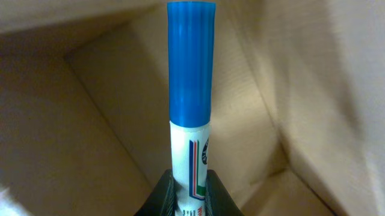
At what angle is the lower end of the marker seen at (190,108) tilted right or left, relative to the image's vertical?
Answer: 0 degrees
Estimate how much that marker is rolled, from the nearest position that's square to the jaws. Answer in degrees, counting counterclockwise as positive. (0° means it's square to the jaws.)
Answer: 0
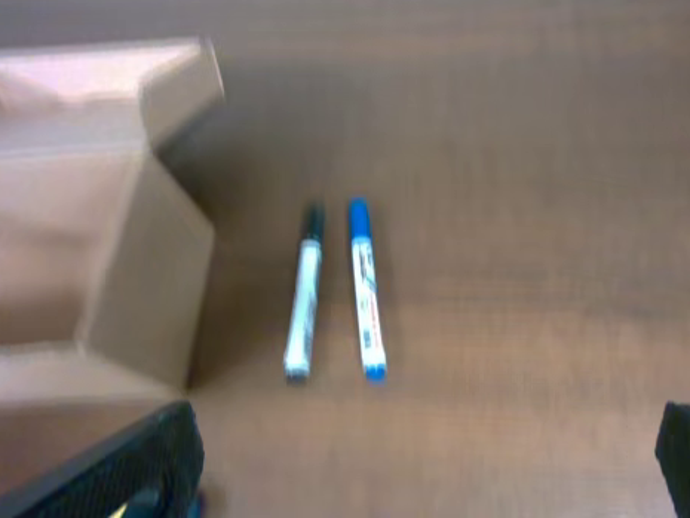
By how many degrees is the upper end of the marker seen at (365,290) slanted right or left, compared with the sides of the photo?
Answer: left by 5 degrees
